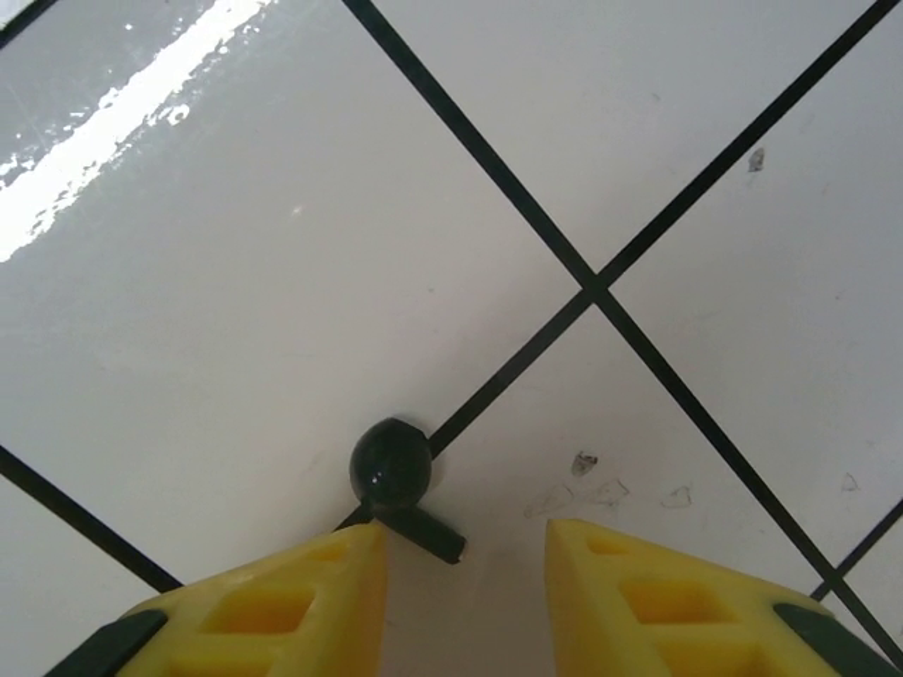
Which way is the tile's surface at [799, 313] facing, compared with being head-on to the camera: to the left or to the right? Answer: to the right
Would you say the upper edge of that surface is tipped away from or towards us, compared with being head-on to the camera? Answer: towards us
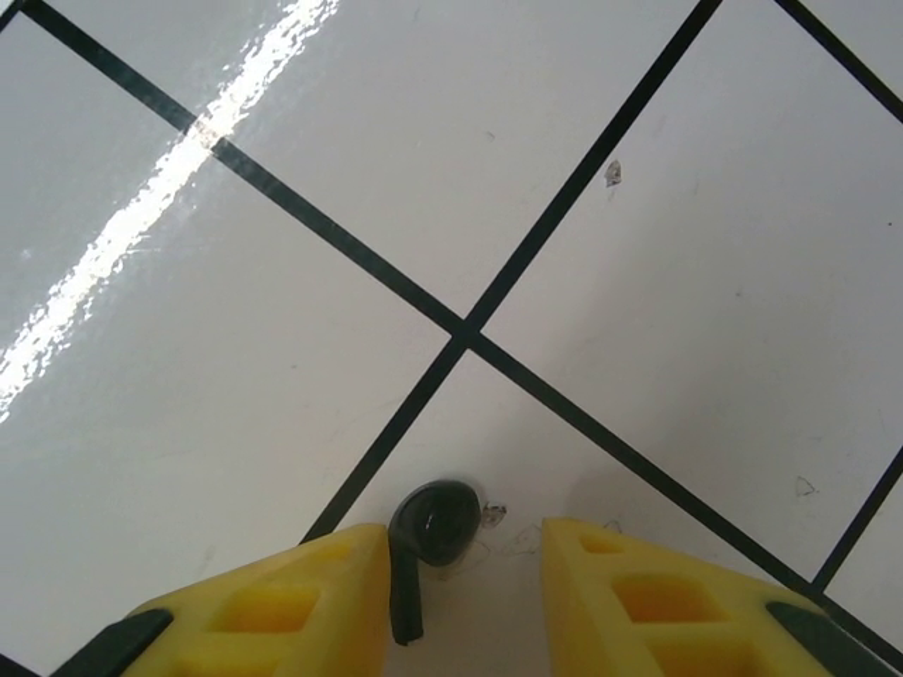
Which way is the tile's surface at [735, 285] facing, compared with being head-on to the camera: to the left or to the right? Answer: to the right
